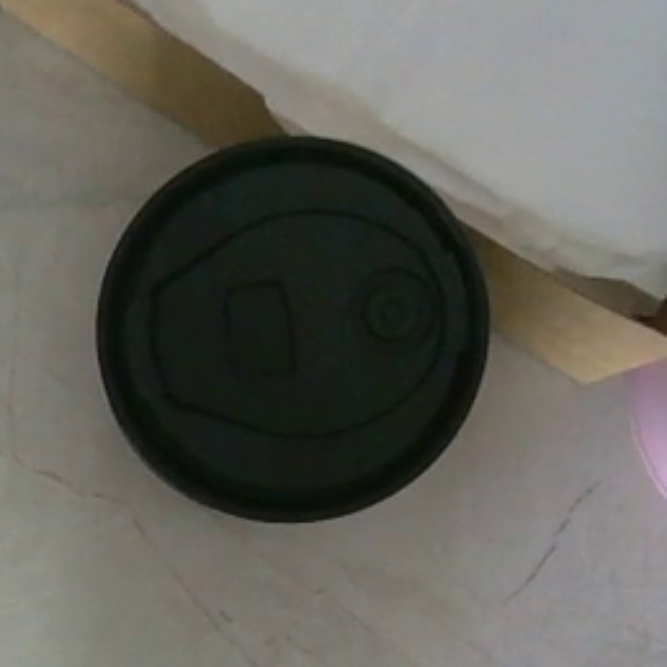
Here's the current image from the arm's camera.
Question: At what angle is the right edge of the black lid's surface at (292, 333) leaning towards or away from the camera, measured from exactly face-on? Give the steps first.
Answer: Normal (right, down, forward): [0.17, -0.09, -0.98]
Result: 8 deg away.

